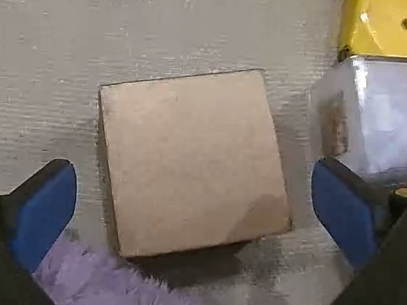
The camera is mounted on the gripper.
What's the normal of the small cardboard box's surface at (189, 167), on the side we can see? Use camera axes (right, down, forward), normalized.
[0.13, -0.19, -0.97]
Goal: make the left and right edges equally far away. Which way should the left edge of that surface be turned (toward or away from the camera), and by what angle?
Turn it away from the camera by 6°
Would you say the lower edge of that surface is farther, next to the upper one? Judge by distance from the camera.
Nope
